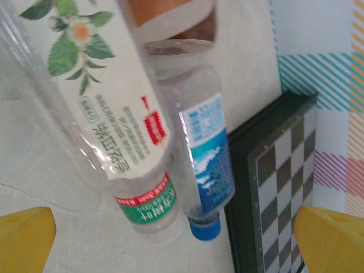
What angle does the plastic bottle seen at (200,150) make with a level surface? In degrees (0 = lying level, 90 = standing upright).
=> 0°
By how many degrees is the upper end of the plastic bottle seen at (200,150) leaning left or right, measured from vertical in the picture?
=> 4° left
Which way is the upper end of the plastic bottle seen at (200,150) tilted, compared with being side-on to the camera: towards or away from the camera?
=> towards the camera
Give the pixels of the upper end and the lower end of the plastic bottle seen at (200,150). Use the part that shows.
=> (193,66) and (207,239)
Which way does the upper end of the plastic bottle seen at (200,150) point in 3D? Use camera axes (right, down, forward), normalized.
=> x=-0.10, y=-0.92, z=-0.38
